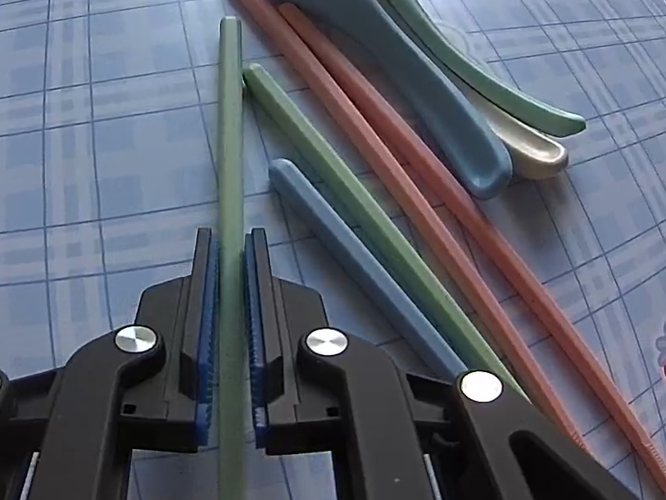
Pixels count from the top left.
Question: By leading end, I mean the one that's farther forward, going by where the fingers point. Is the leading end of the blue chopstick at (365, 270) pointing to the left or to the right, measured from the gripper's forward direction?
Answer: to the left

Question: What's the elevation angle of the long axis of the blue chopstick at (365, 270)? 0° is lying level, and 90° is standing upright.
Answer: 0°

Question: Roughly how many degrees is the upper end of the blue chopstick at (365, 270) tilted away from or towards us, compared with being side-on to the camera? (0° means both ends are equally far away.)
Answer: 4° away from us

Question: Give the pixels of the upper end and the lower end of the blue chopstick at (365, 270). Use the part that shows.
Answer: (271, 161) and (457, 377)

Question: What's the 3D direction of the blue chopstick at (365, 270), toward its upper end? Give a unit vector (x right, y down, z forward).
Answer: [-0.64, -0.75, 0.14]

